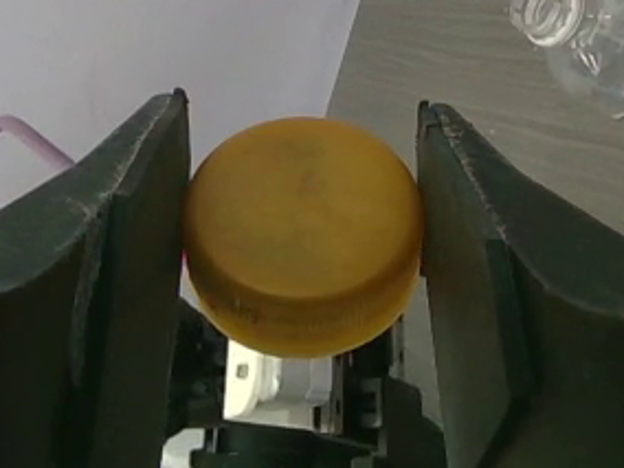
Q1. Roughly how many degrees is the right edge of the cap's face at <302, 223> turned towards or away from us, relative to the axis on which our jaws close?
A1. 1° away

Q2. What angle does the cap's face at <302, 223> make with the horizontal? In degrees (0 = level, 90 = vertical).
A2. 59°

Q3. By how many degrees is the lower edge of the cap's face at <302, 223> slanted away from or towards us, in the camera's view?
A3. 34° towards

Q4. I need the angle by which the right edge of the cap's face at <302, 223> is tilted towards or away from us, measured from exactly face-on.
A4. 0°

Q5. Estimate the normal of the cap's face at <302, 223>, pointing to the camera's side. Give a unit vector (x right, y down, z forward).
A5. (0.01, -0.55, -0.83)

